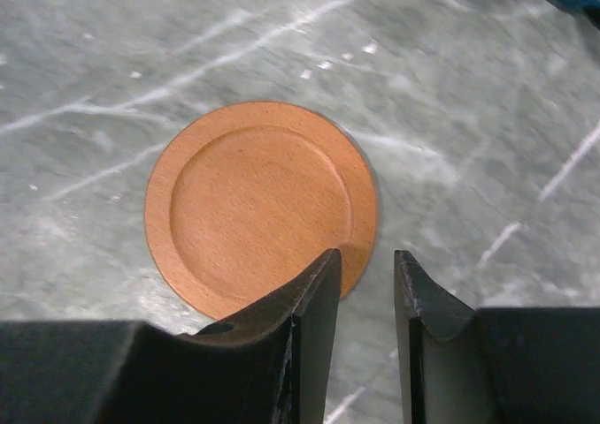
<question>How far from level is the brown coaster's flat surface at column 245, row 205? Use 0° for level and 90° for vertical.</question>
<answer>1 degree</answer>
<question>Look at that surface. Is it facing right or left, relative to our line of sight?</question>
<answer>left</answer>
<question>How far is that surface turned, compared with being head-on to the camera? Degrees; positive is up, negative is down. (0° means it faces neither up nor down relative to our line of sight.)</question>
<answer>2</answer>
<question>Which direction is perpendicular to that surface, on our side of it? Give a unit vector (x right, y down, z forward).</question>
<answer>[-0.08, -0.01, -1.00]</answer>
